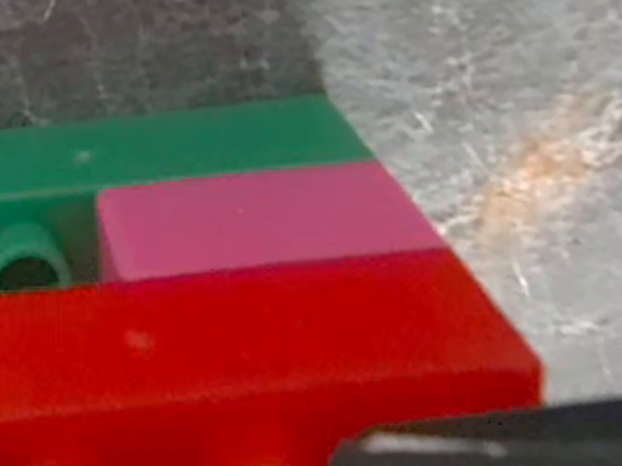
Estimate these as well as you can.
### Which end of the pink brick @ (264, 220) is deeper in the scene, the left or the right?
Right

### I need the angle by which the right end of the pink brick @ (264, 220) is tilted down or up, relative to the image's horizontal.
Up by 6 degrees

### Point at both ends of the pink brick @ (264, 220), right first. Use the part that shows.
(438, 202) and (97, 237)

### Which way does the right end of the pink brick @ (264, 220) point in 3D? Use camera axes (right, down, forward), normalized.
[0.96, -0.11, 0.24]

